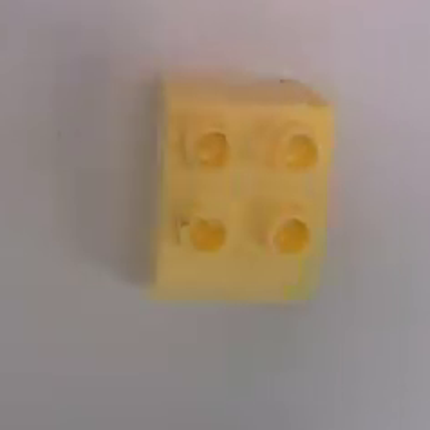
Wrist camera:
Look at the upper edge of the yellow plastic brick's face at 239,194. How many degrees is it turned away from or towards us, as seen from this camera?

20° towards us

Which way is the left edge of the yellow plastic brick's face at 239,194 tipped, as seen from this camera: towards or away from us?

towards us

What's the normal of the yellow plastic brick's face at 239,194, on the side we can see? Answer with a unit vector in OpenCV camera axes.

x=0.17, y=0.37, z=-0.91

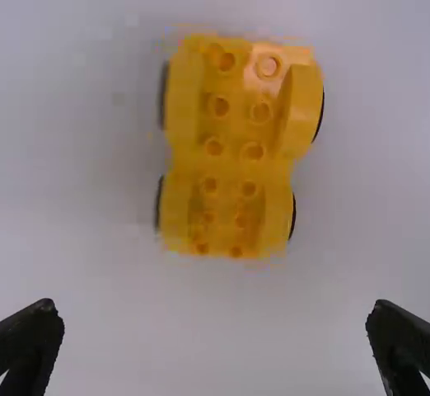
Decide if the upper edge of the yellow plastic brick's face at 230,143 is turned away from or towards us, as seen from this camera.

towards us

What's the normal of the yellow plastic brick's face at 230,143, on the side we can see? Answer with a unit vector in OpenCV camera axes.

x=0.05, y=0.39, z=-0.92

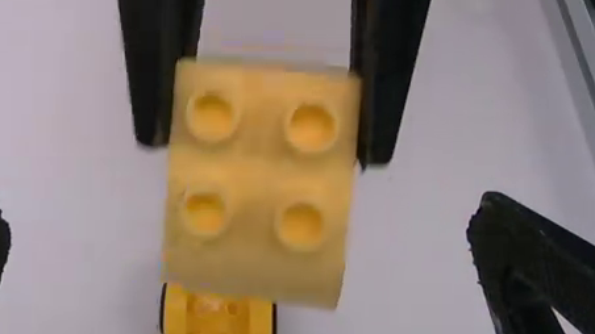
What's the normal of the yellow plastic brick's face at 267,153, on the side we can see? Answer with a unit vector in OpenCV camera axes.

x=-0.02, y=0.28, z=-0.96

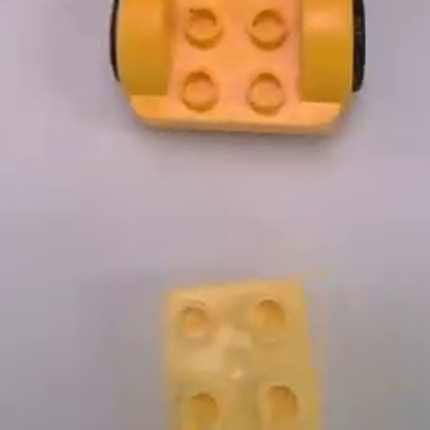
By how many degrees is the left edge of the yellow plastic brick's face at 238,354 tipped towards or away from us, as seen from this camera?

4° away from us

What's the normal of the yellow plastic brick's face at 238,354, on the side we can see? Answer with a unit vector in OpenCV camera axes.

x=-0.09, y=-0.16, z=-0.98

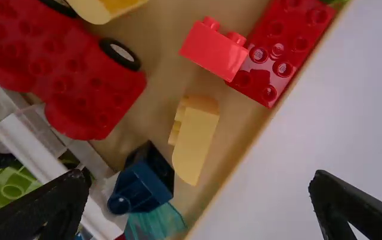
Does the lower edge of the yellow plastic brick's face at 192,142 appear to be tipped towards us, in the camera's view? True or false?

false

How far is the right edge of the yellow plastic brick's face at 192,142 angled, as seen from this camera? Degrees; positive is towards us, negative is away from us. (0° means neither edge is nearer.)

4

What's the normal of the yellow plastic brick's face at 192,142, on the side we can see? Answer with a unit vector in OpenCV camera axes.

x=-0.07, y=0.34, z=-0.94

